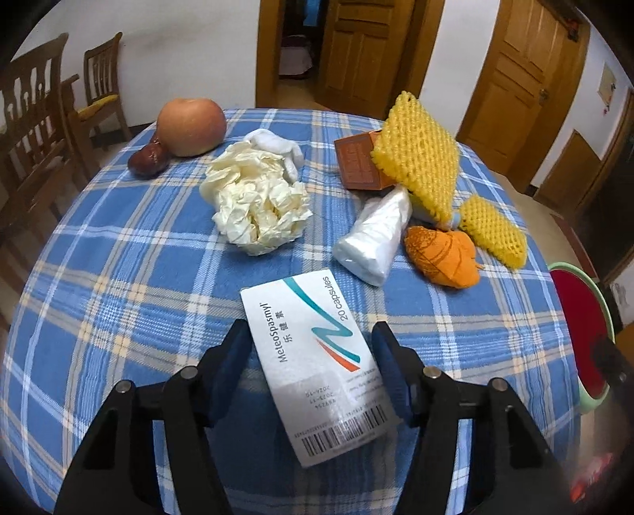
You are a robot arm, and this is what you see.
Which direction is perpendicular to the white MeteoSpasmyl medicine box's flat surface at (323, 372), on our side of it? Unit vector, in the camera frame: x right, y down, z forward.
(0.12, -0.51, -0.85)
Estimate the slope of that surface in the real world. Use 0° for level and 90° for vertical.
5°
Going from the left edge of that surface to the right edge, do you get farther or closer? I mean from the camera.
Farther
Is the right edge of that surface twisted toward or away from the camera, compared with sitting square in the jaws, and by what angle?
Away from the camera by 6°
